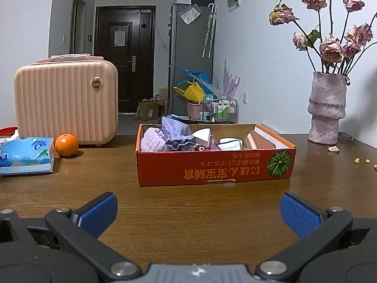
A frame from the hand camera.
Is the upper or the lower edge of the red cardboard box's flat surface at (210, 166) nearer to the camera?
upper

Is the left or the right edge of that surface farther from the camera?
right

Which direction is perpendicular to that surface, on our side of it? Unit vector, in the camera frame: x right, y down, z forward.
[0.15, 0.34, -0.93]

